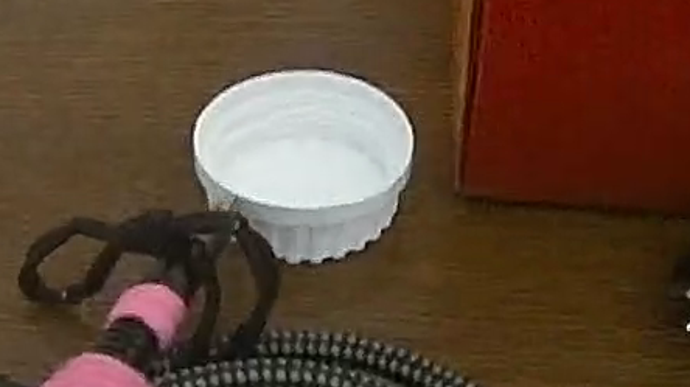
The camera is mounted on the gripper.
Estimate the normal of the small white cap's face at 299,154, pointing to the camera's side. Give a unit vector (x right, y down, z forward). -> [0.03, -0.70, -0.71]
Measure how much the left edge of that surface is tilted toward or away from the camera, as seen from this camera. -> 0°
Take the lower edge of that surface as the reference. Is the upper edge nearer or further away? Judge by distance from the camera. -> further away
